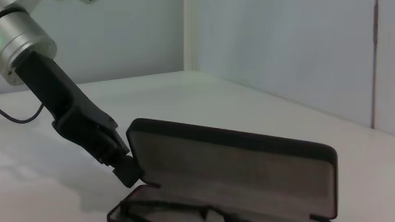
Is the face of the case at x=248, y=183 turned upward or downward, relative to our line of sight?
Down.
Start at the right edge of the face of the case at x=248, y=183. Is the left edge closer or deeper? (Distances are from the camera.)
Deeper.
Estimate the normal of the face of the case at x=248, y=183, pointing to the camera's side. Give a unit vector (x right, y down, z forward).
x=-0.36, y=0.66, z=-0.66
